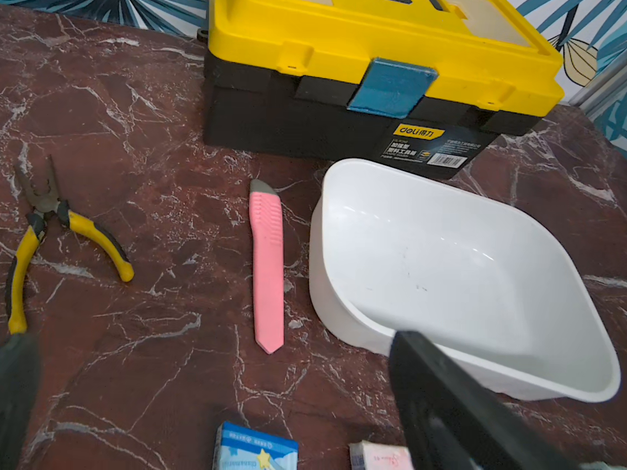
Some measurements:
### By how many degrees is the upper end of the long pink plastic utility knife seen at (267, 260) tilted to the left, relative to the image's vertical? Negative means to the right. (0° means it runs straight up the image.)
2

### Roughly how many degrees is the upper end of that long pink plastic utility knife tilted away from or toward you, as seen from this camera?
24° away

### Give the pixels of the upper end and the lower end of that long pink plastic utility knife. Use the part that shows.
(264, 179) and (271, 353)

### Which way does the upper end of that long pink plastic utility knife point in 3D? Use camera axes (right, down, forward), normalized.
x=-0.09, y=-0.89, z=0.44

